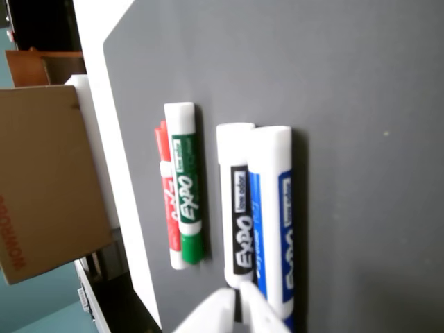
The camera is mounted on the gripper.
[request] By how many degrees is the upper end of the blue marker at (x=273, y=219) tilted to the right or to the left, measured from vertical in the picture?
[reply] 3 deg left.
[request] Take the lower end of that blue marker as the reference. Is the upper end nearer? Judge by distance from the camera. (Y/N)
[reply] Y
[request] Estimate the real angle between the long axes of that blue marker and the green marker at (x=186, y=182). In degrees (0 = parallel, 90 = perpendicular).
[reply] 5 deg.
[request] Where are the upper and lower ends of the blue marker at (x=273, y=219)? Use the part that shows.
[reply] (x=268, y=126) and (x=280, y=329)
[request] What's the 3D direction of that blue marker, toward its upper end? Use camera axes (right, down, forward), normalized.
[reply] x=-0.11, y=-0.96, z=-0.26
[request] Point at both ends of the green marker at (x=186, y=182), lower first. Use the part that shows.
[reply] (x=194, y=263) and (x=177, y=102)
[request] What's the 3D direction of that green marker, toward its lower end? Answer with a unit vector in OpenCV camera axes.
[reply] x=0.05, y=0.95, z=0.31
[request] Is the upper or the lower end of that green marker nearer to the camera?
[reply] Upper.
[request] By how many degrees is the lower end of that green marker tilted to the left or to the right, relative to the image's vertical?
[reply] 6 deg right.
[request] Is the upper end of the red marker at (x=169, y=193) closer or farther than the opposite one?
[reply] Closer.
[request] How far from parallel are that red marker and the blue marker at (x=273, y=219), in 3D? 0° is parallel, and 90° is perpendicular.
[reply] 4 deg.
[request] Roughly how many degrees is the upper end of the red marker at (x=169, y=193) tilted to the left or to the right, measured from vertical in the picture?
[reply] 7 deg left.
